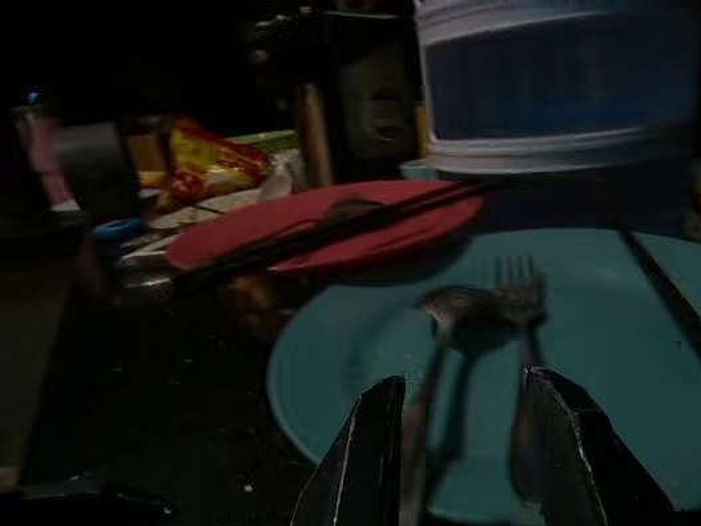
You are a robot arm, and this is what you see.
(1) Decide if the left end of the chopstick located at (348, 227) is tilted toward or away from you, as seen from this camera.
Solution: toward me
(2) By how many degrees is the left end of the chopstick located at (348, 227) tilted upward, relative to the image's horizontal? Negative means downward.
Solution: -18
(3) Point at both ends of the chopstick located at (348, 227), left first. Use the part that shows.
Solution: (173, 283) and (514, 174)
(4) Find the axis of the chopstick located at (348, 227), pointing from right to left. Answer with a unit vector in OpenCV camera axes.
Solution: [-0.78, 0.30, -0.55]
